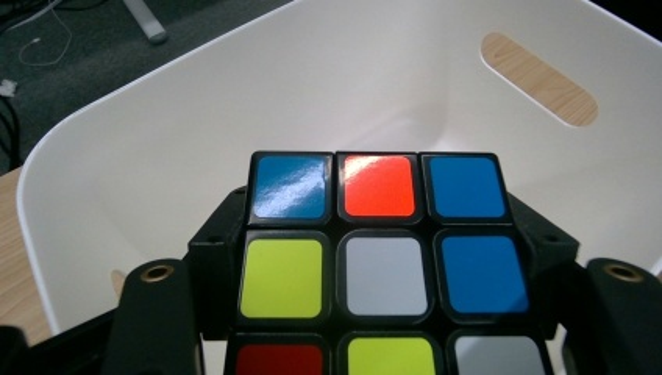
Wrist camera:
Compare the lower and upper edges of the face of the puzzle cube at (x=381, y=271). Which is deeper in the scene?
The upper edge.
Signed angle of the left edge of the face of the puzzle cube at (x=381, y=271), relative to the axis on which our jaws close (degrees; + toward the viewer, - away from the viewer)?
-1
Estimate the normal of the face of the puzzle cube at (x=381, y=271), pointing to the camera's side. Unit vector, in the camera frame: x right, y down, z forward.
x=-0.01, y=-0.48, z=-0.88
